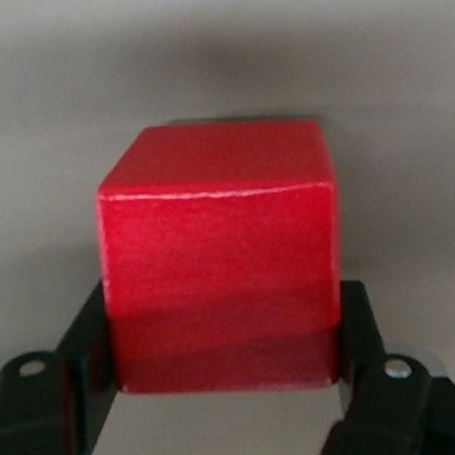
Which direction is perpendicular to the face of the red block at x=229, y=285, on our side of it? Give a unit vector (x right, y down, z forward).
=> (-0.06, 0.38, -0.92)
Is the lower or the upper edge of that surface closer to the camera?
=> upper
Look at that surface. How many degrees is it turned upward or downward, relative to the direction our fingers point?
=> down by 4°
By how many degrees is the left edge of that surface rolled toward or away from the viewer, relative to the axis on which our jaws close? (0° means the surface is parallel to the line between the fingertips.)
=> 0°
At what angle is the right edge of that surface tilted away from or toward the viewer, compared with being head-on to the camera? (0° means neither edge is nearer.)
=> toward by 4°
